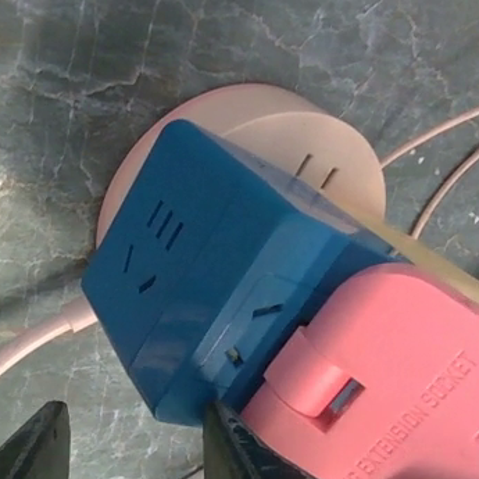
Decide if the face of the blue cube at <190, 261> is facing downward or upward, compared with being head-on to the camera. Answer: upward
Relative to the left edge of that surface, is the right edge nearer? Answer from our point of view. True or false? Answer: true
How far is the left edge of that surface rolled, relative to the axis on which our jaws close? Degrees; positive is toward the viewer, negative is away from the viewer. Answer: -47
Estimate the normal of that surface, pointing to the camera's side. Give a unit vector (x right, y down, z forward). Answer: [-0.63, -0.33, -0.71]
